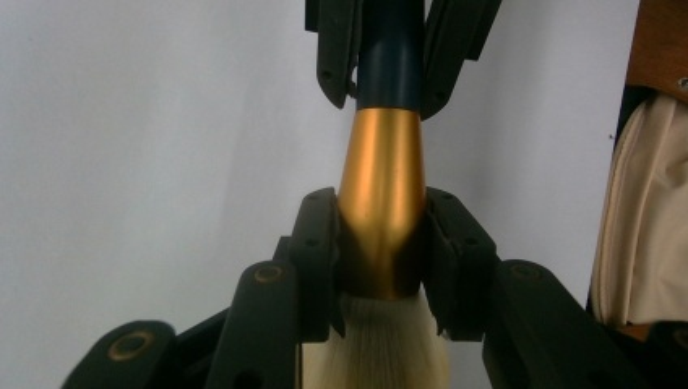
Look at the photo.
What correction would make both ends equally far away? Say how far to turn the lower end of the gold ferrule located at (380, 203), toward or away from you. Turn it away from me by 3 degrees
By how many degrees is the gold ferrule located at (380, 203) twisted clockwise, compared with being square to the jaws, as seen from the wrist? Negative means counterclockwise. 0
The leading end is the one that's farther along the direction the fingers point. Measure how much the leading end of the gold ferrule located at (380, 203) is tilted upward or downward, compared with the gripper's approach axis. Upward by 69 degrees
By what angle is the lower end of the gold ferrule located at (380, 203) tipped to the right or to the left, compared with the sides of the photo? To the right by 1 degree
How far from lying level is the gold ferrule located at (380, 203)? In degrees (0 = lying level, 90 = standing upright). 0 degrees
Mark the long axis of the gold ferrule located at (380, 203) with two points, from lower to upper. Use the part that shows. (381, 299) and (379, 109)
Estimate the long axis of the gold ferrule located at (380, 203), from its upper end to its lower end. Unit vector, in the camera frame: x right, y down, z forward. [0.00, 1.00, -0.07]
